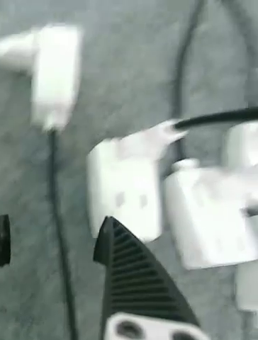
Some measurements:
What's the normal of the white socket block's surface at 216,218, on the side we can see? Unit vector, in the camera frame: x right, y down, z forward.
x=0.36, y=-0.29, z=-0.89
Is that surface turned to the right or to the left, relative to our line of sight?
right
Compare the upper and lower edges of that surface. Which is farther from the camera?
upper
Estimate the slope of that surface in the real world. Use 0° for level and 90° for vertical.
2 degrees
